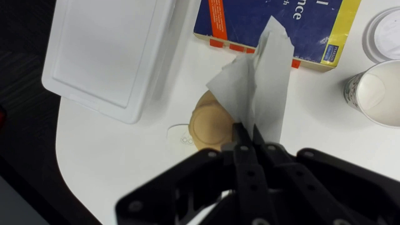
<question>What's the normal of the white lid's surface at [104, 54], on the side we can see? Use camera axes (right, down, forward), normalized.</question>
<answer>(-0.29, 0.11, -0.95)</answer>
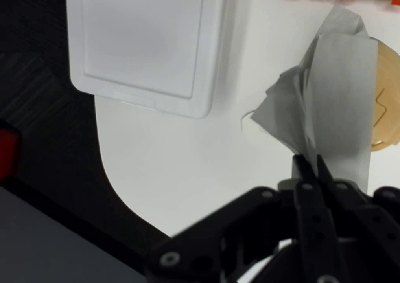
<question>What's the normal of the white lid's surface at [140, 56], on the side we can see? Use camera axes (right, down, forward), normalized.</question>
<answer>(-0.42, 0.29, -0.86)</answer>
